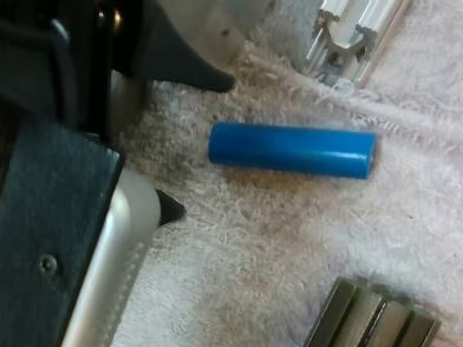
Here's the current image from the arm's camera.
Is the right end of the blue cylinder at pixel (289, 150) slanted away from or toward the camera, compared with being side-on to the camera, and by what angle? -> 12° toward the camera
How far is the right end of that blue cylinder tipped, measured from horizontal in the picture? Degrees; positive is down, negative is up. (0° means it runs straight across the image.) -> 6
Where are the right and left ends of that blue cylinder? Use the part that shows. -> (373, 159) and (209, 141)
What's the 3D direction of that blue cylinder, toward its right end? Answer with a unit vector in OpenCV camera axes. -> (0.95, 0.14, -0.26)
